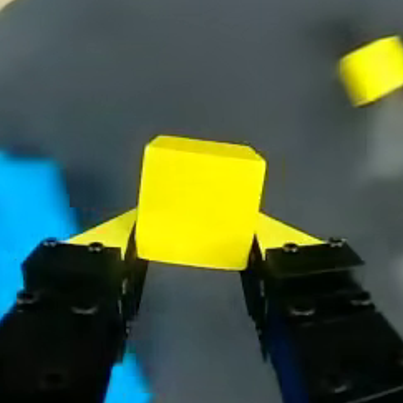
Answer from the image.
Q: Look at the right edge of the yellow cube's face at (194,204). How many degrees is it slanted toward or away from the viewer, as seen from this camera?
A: 3 degrees toward
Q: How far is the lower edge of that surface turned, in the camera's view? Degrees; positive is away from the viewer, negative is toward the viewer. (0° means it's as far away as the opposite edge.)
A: 19
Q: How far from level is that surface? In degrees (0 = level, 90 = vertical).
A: 15 degrees
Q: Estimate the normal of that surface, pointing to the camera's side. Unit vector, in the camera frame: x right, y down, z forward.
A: [-0.04, 0.31, -0.95]
